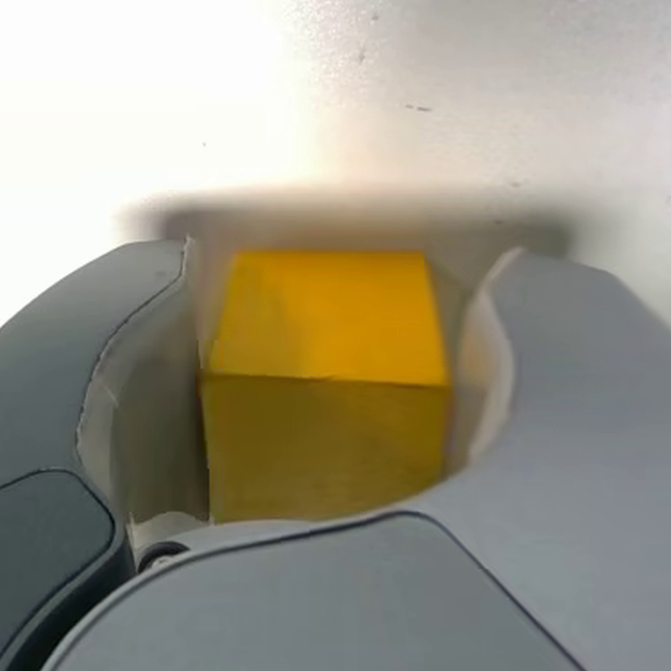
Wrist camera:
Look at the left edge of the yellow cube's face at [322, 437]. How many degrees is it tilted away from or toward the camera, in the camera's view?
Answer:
3° away from the camera.
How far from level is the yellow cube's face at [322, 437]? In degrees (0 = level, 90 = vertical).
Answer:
7°.
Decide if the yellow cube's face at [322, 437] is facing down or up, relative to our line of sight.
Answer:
Down.
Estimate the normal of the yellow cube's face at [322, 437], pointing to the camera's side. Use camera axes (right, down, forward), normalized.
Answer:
[-0.01, 0.50, -0.87]
